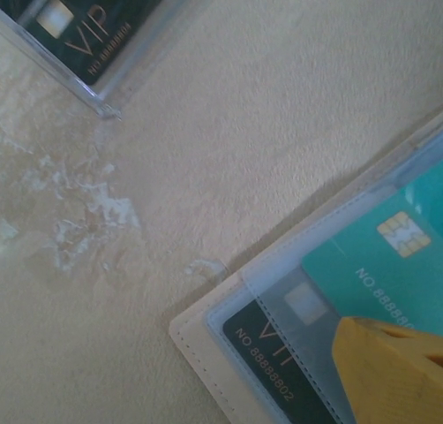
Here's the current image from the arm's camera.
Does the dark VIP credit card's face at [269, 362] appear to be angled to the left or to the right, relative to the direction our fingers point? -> to the left
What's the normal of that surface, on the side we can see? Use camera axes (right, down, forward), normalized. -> [-0.19, -0.15, -0.97]
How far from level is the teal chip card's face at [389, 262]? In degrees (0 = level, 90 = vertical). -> 4°
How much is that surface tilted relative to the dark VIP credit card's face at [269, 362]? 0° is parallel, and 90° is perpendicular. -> 1°
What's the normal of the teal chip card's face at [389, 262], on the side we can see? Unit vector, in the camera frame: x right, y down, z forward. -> [-0.18, -0.14, -0.97]
